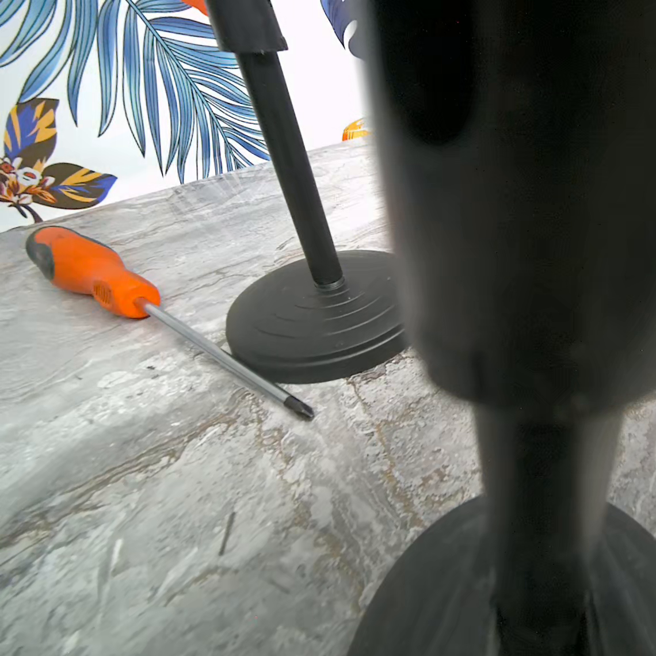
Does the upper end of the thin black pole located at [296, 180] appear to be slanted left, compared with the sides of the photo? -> yes
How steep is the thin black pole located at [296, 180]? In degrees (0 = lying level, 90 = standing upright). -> 86°
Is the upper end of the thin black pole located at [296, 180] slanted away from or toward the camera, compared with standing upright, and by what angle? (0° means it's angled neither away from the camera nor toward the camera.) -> 4° toward
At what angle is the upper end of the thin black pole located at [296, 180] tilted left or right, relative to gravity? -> 0°
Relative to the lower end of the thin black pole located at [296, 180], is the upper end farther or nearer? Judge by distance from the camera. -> nearer
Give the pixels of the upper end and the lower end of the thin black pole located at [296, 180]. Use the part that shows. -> [254, 52] and [330, 285]
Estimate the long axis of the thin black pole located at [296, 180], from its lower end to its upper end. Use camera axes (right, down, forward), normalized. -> [-0.26, -0.75, -0.61]
